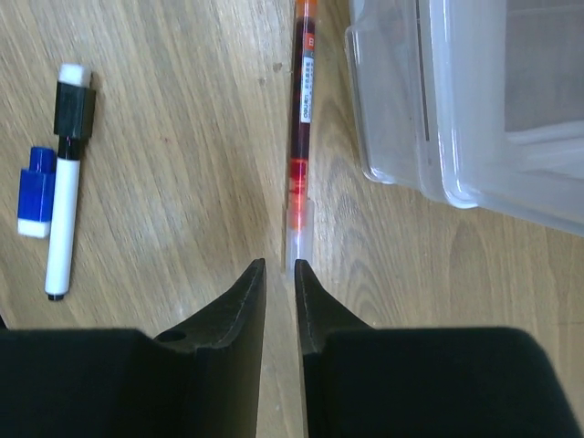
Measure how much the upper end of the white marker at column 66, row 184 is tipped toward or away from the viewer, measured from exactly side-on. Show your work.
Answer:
Ends: upper column 77, row 64; lower column 56, row 300
Axis, lower to upper (right, down, forward): (0.23, -0.95, -0.23)
Result: 15° toward
